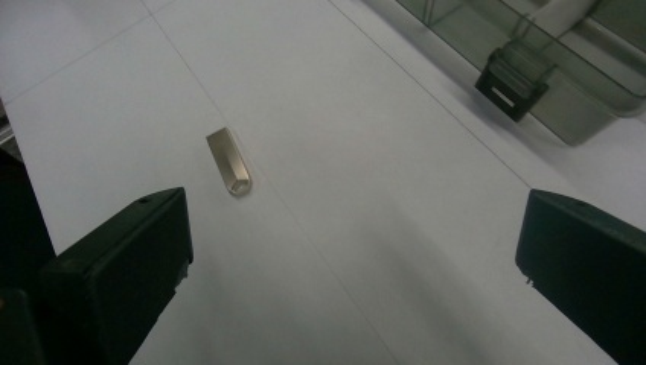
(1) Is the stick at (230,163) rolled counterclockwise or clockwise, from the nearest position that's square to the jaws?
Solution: CCW
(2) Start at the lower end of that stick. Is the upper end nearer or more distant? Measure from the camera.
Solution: more distant
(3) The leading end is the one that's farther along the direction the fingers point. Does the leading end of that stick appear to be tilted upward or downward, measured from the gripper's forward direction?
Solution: up
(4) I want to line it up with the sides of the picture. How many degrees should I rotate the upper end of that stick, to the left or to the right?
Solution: turn it 24 deg right
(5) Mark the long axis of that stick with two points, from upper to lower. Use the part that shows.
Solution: (215,131) and (244,195)
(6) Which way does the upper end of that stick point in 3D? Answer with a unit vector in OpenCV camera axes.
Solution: x=-0.45, y=-0.85, z=0.27
